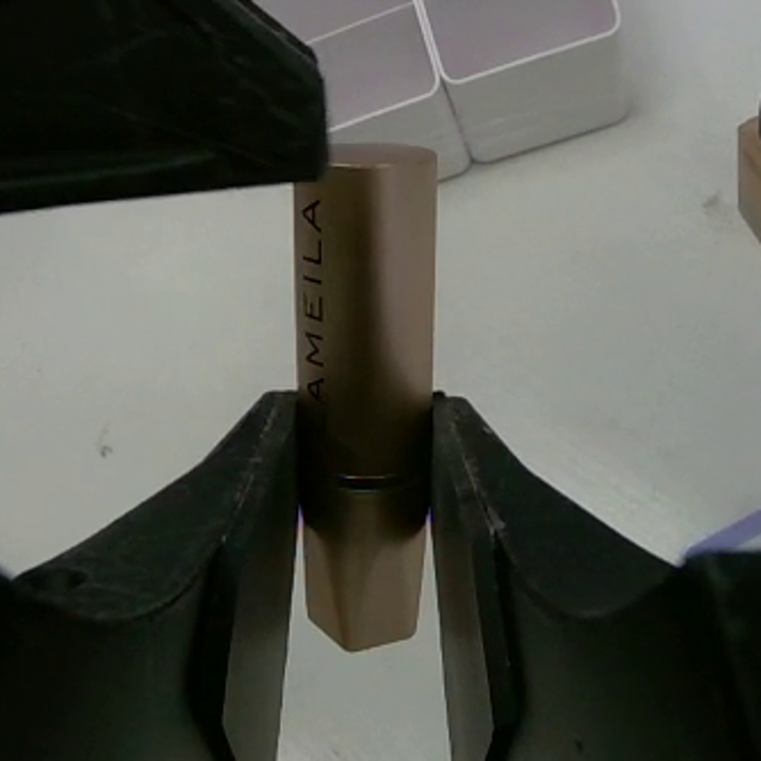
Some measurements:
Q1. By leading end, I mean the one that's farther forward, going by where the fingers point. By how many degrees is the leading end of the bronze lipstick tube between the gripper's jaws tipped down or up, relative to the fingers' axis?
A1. Up by 56 deg

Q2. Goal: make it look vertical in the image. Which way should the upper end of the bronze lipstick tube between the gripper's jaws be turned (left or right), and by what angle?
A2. 0 deg

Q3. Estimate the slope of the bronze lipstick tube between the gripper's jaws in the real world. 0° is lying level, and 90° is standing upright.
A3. 44 deg

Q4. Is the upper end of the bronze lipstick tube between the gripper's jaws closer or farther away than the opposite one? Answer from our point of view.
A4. Closer

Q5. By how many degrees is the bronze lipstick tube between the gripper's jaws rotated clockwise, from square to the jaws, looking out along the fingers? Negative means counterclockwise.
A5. 1

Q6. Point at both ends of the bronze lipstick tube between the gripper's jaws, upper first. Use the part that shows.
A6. 365,144 and 364,650

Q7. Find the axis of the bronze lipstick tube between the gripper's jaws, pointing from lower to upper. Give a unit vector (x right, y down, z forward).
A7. (0.01, -0.93, -0.36)

